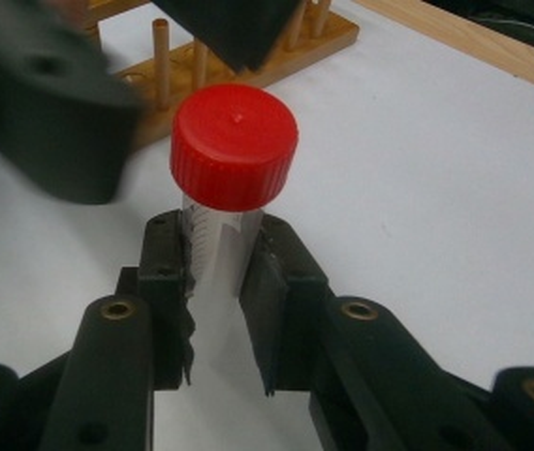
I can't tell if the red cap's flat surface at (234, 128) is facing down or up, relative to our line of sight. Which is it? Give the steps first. Normal (right, down, forward): [0.20, -0.58, -0.79]
Result: Up
